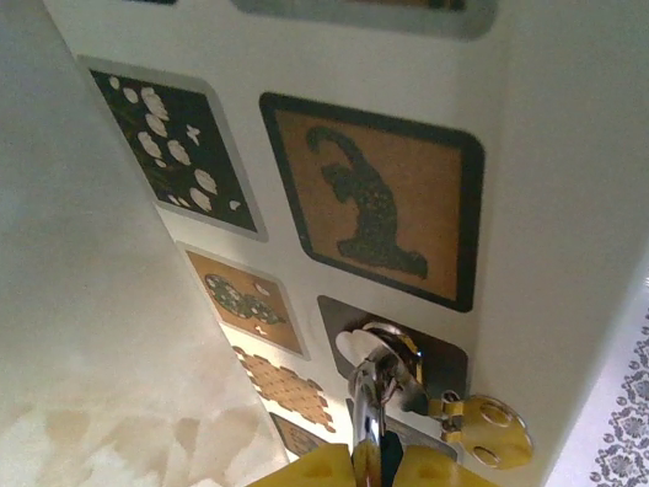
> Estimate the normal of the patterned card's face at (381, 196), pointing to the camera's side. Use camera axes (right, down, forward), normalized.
[-0.59, 0.57, -0.57]
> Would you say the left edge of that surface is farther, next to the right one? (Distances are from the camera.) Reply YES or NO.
YES
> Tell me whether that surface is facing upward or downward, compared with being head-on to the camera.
Downward
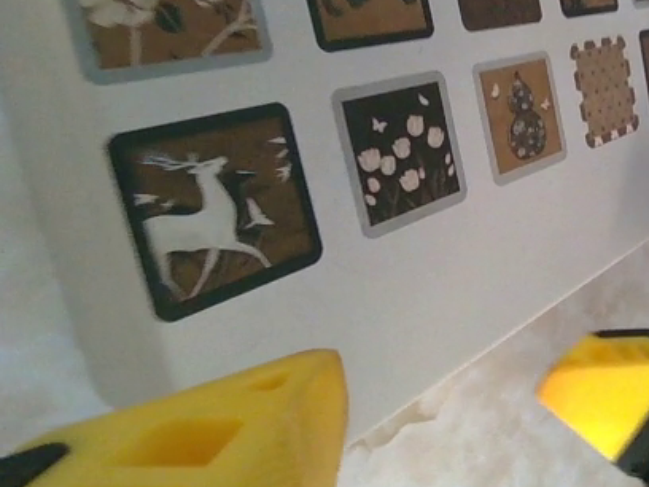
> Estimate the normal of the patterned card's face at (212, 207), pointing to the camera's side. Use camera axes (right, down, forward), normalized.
[0.52, 0.06, -0.85]
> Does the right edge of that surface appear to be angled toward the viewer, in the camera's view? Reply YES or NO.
NO
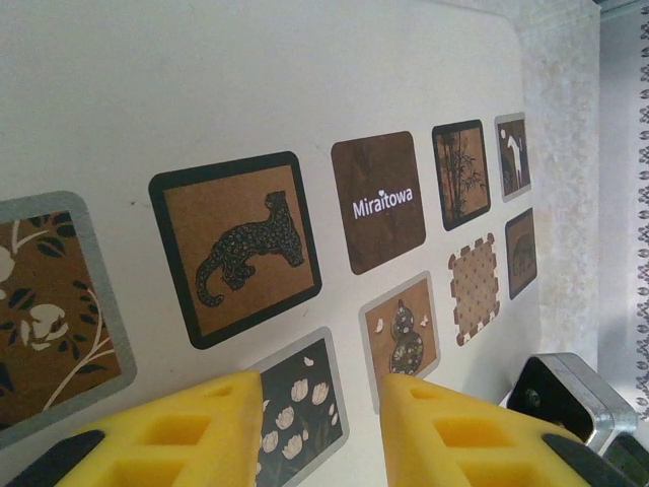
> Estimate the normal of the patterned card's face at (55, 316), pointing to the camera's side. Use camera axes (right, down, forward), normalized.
[0.67, 0.00, -0.74]
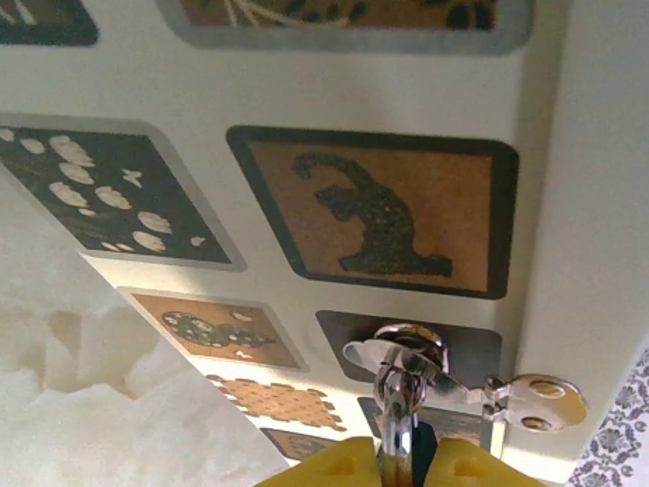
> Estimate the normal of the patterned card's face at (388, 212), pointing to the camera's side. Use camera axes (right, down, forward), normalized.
[-0.31, 0.78, -0.55]
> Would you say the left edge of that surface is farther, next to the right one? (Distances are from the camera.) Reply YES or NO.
YES
